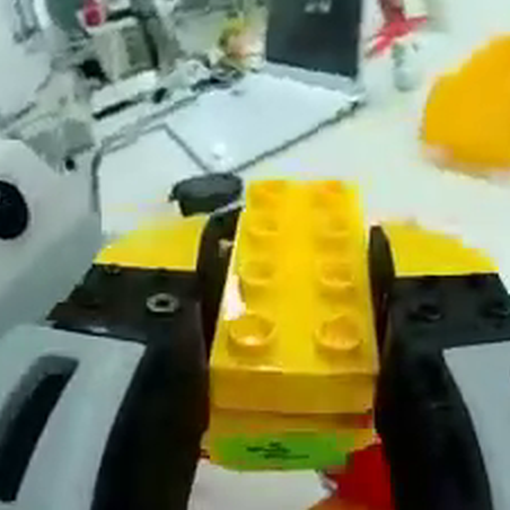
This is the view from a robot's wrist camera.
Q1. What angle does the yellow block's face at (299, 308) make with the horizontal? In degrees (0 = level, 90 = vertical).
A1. 18°

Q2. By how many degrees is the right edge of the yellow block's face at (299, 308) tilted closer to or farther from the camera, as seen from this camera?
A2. farther by 3°

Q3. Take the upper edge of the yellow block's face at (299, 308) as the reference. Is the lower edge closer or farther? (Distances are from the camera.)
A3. closer

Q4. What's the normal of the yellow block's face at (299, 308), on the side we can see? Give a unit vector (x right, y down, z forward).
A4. [0.00, -0.79, -0.61]

